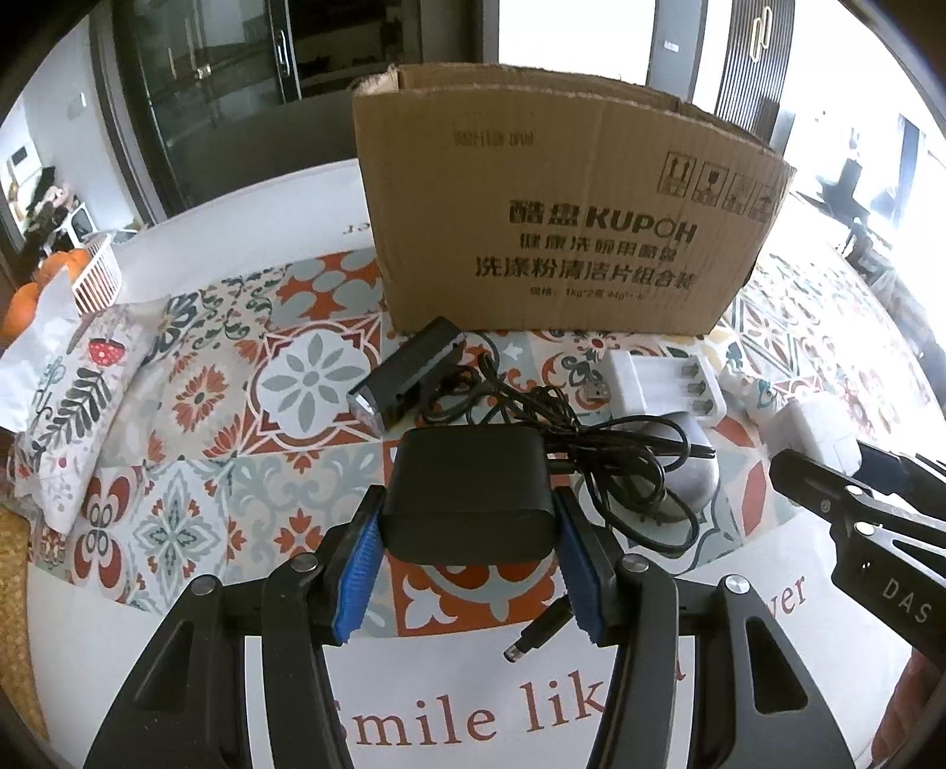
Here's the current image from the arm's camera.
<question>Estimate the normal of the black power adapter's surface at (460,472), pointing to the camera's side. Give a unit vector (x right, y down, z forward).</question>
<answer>[-0.06, -0.79, -0.61]</answer>
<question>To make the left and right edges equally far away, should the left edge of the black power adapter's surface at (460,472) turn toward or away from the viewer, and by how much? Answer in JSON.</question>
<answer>{"turn": "toward", "degrees": 6}</answer>
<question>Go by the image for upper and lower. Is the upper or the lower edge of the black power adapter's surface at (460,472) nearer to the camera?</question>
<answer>lower</answer>
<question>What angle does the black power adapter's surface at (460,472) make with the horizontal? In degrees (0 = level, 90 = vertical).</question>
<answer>17°</answer>
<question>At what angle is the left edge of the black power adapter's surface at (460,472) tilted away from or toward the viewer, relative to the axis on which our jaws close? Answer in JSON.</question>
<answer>{"direction": "away", "degrees": 5}</answer>
